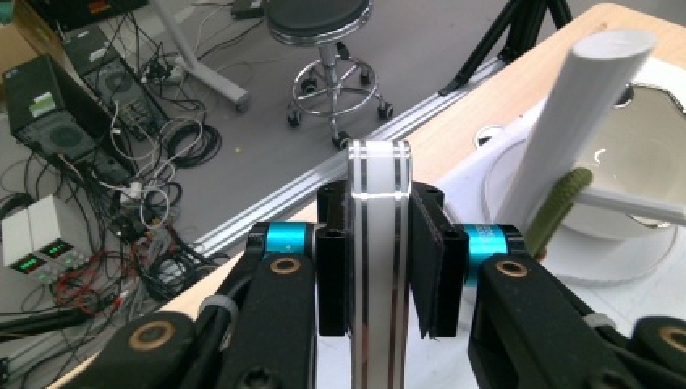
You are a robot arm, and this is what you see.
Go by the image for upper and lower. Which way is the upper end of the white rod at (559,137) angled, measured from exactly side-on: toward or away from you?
Toward me.

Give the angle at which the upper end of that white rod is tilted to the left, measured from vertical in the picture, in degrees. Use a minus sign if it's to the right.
-30

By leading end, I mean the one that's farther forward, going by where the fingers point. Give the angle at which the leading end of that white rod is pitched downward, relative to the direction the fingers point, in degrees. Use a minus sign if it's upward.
52

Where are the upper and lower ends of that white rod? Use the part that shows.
(624,26) and (507,227)

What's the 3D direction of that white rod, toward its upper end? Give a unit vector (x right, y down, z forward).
x=-0.10, y=-0.56, z=-0.82

